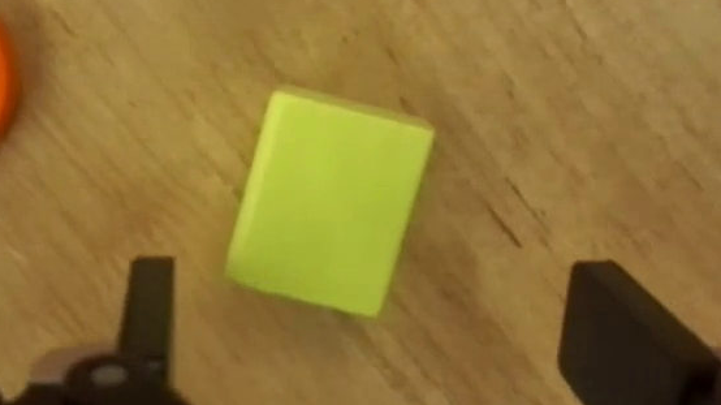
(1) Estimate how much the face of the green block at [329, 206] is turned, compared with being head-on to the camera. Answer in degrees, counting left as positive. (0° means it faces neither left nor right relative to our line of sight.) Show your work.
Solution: Normal (right, down, forward): x=0.16, y=0.21, z=-0.96
Result: -8
